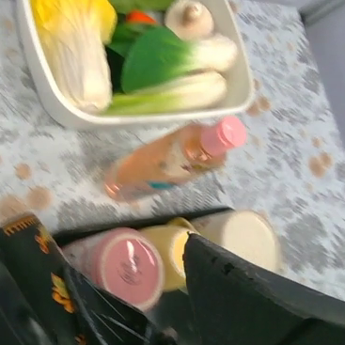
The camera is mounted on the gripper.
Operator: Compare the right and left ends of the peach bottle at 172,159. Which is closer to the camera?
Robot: Right
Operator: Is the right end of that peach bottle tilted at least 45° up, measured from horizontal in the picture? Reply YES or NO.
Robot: NO
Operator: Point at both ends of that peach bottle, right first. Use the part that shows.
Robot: 245,128 and 105,188
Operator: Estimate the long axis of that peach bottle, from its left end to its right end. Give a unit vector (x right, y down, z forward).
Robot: [0.74, -0.30, -0.60]
